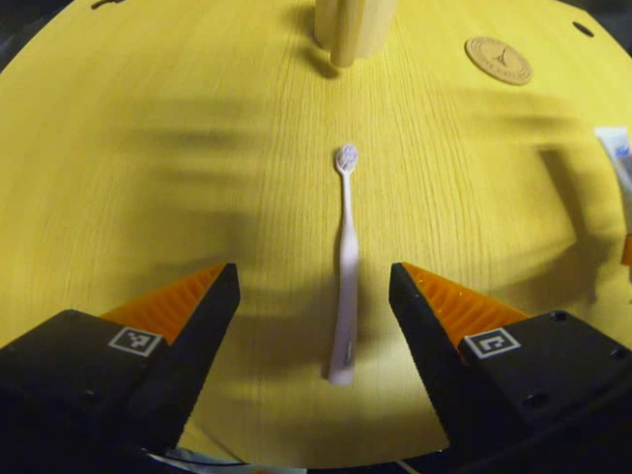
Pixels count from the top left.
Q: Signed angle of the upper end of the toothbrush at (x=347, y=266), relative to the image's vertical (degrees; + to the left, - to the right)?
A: -1
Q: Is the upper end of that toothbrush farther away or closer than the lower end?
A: Farther away
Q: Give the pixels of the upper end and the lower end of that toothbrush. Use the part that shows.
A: (x=346, y=144) and (x=343, y=385)
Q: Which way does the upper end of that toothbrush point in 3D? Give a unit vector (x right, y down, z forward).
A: (0.04, -0.96, 0.28)
